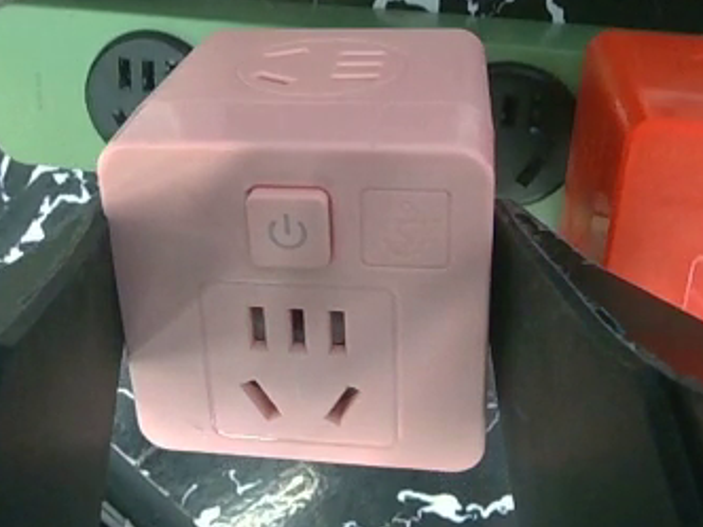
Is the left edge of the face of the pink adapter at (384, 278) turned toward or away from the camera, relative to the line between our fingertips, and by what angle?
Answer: 7 degrees away from the camera.
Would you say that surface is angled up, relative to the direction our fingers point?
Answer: Yes.
